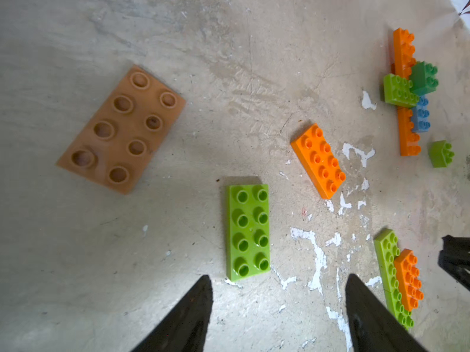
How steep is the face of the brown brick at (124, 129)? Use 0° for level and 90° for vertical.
1 deg
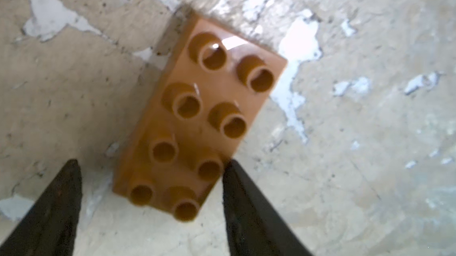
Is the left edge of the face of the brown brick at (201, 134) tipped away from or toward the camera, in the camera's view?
toward
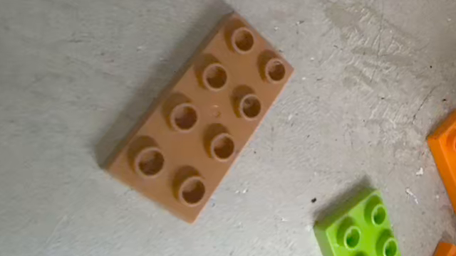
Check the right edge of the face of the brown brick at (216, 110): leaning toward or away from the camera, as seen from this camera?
away
